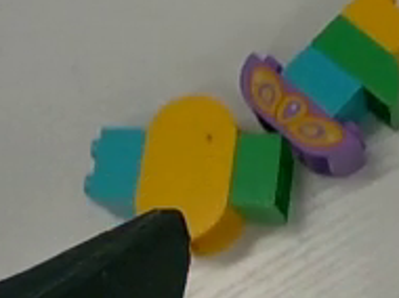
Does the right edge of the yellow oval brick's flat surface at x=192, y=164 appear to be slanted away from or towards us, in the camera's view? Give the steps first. Normal (right, down, forward): x=-0.28, y=-0.33, z=-0.90
Result: towards
